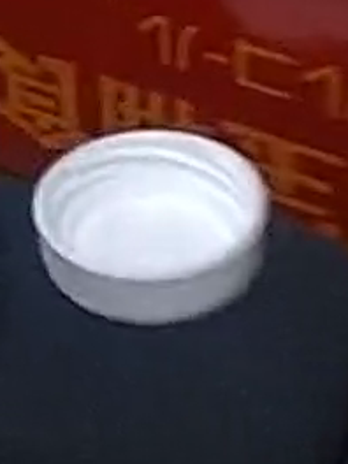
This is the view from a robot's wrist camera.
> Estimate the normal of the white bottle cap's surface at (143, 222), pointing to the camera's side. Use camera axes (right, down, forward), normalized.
[-0.04, -0.60, -0.80]
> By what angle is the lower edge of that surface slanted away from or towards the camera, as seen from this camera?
38° towards the camera
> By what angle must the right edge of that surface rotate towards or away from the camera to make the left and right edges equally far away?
turn it 4° away from the camera
